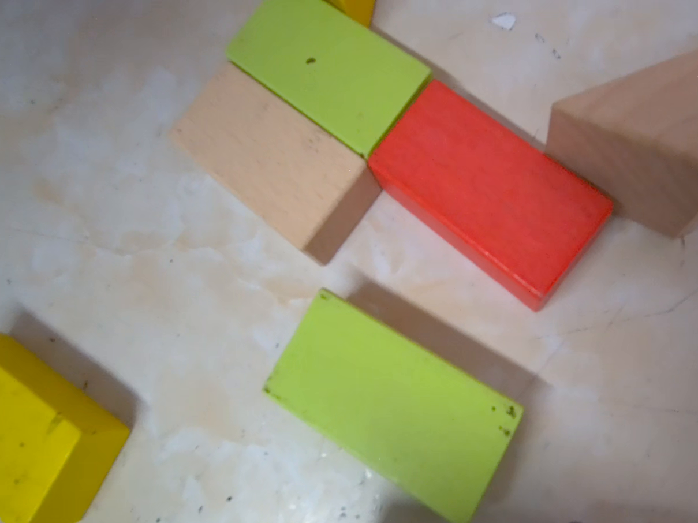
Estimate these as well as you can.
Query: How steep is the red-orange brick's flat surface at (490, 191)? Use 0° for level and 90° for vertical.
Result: 1 degree
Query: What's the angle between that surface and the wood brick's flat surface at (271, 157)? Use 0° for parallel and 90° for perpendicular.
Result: 1 degree
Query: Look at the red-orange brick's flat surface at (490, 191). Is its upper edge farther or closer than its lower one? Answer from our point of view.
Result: farther
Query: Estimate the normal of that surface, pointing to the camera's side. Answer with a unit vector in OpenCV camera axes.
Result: [-0.37, -0.32, -0.87]
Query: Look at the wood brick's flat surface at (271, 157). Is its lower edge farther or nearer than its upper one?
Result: nearer
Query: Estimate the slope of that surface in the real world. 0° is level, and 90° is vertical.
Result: 0 degrees
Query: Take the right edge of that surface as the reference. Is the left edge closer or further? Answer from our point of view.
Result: further
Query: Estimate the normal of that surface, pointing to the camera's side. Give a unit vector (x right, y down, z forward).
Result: [-0.37, -0.34, -0.86]
